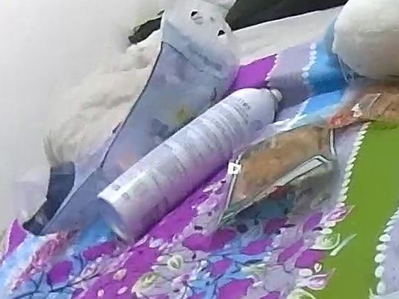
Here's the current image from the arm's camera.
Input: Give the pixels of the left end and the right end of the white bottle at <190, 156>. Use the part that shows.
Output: <110, 228> and <276, 90>
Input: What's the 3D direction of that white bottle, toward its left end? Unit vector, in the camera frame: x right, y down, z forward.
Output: (-0.70, 0.55, -0.46)
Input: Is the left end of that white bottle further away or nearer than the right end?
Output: nearer
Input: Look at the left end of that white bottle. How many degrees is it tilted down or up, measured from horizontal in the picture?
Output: 40 degrees down
